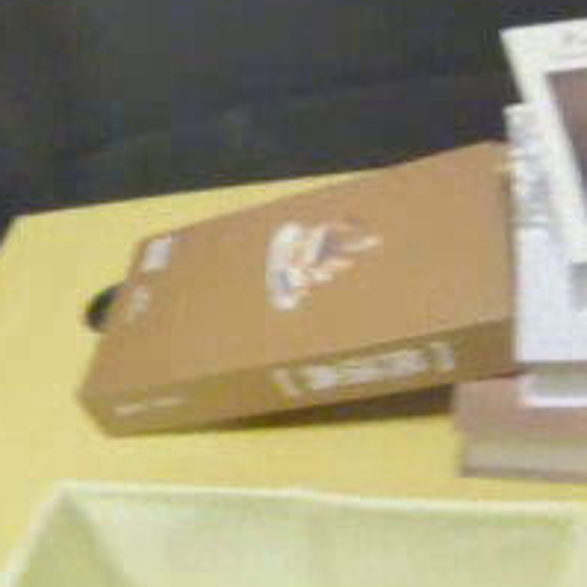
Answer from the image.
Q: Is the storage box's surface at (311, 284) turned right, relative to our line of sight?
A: no
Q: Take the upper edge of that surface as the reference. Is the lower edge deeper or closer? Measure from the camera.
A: closer
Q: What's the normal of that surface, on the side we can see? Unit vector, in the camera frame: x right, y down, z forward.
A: (-0.41, -0.73, -0.55)
